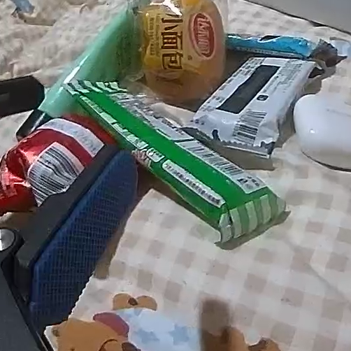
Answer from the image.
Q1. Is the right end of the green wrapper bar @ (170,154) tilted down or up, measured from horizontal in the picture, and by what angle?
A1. Down by 39°.

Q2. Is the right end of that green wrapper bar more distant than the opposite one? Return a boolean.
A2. False

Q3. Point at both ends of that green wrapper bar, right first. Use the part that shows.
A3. (271,229) and (77,71)

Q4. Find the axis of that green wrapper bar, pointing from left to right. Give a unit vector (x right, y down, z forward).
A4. x=0.61, y=0.51, z=-0.61

